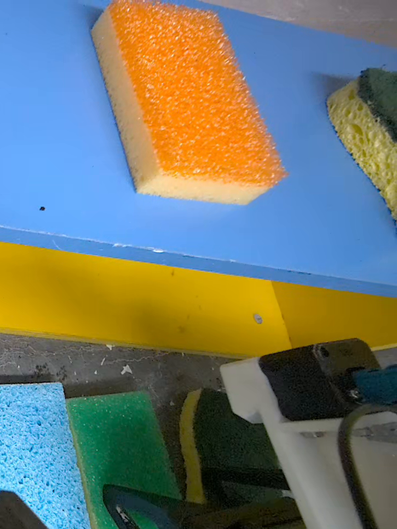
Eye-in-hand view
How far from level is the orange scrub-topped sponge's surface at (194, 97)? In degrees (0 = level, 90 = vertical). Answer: 2°
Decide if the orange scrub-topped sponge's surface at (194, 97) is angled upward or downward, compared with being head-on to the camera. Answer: upward
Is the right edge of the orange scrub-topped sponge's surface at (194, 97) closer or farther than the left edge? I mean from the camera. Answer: farther
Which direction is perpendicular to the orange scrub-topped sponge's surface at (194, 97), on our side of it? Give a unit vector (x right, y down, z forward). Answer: x=0.70, y=-0.40, z=-0.59
